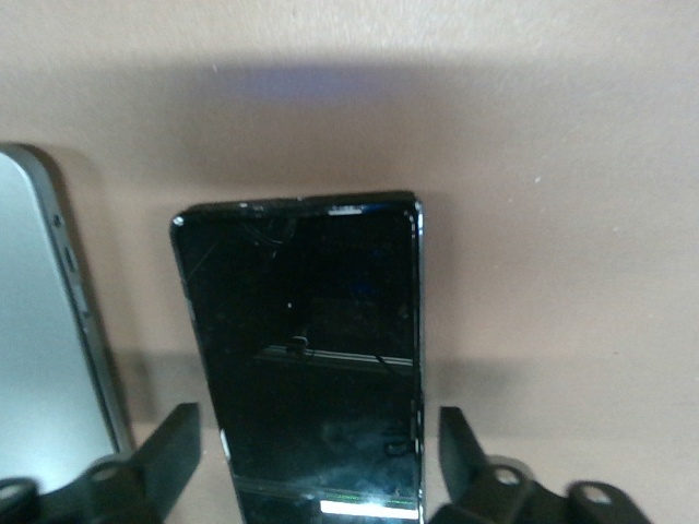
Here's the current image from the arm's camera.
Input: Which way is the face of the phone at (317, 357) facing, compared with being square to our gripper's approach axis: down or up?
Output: Down.
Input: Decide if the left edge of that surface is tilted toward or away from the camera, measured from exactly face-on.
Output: Away from the camera.
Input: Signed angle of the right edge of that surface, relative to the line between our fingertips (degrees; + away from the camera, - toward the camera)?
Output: -5
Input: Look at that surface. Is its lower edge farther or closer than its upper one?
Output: Farther.
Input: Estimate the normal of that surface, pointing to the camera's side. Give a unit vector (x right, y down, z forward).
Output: x=-0.08, y=0.39, z=-0.92
